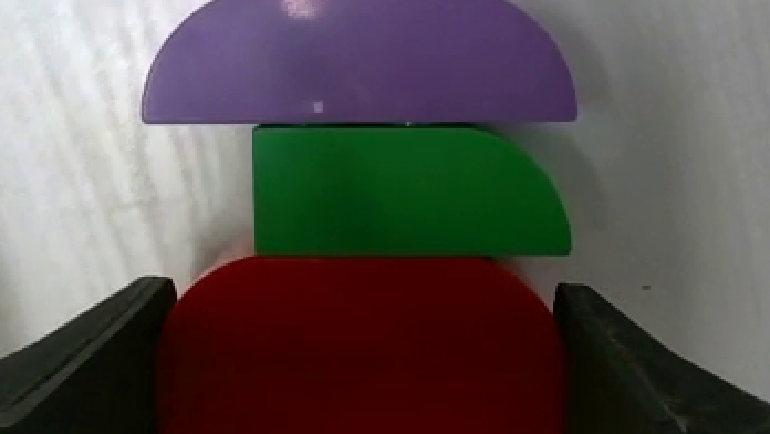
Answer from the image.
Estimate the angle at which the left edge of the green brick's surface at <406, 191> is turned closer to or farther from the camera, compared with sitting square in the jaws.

1° closer to the camera

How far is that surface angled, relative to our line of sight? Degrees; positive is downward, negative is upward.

11

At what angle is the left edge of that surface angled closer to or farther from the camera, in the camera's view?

1° closer to the camera

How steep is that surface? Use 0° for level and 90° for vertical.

1°

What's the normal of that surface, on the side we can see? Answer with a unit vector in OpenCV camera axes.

(0.00, 0.22, -0.97)

